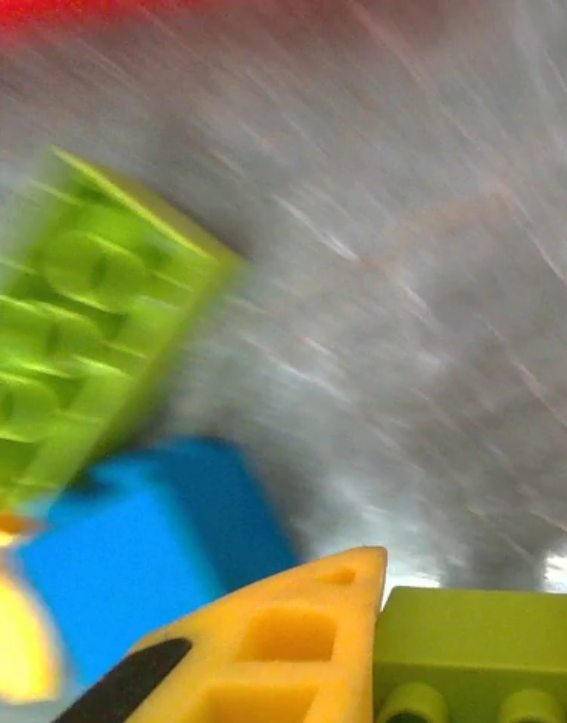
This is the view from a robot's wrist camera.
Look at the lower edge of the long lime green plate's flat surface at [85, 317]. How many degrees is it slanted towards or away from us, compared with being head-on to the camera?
0 degrees

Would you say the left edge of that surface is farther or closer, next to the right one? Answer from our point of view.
Farther

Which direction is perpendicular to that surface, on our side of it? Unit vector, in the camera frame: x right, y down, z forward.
(-0.37, 0.06, -0.93)

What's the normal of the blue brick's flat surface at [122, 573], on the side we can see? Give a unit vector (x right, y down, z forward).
(-0.37, 0.07, -0.93)

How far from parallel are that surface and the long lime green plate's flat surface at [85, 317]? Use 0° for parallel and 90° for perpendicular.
0 degrees

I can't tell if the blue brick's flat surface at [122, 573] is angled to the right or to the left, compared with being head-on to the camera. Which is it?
To the left

